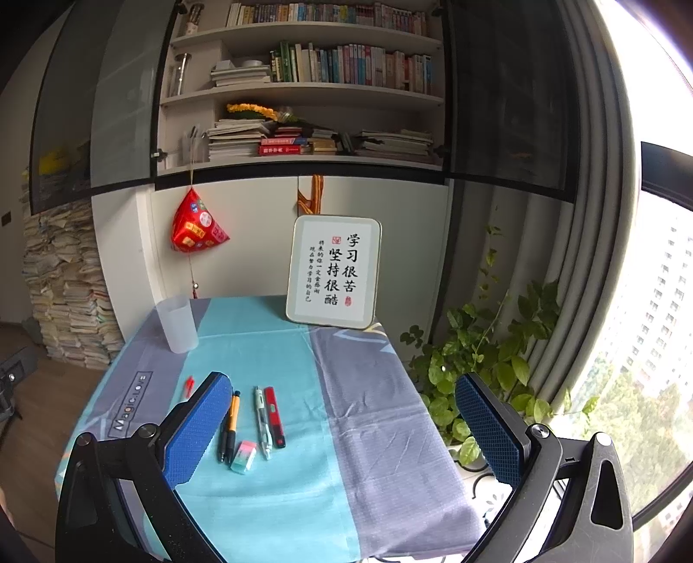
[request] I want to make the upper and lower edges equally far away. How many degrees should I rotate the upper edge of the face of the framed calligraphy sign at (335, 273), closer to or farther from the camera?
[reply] turn it 5° closer to the camera
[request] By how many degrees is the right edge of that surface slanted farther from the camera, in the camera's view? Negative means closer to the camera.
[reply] -8
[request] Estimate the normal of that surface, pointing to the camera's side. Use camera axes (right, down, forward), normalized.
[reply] (-0.10, -0.05, -0.99)
